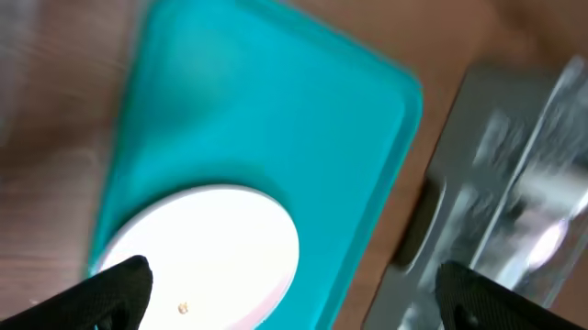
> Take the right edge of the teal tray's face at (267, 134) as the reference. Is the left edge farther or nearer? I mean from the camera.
Nearer.
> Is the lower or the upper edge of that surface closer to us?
Upper.
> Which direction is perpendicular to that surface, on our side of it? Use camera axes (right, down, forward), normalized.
(0.50, 0.33, -0.80)
